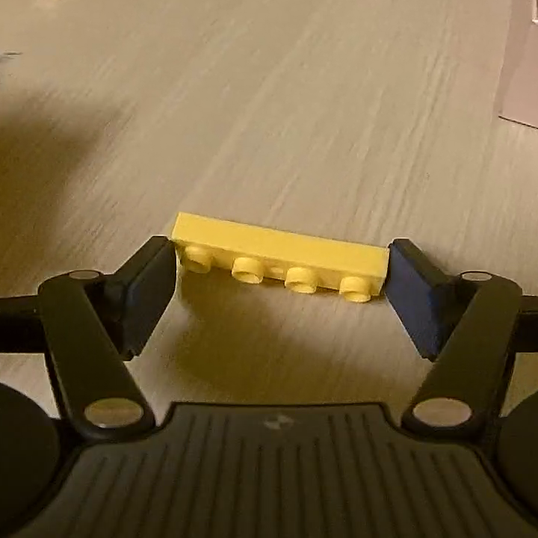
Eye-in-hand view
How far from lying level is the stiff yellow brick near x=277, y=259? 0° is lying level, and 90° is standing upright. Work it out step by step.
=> Ends: right x=385, y=276; left x=168, y=238
Axis, left to right (right, down, forward): x=0.98, y=0.17, z=-0.13
Up: x=-0.02, y=-0.42, z=-0.91
Result: 1 degree.
